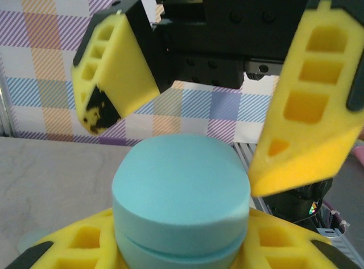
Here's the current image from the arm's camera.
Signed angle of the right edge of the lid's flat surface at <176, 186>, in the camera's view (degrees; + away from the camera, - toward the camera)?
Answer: 1
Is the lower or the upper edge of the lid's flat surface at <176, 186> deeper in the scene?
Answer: Upper.
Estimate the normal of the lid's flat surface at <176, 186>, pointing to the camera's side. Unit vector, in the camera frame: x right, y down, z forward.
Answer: [0.02, -0.89, -0.45]
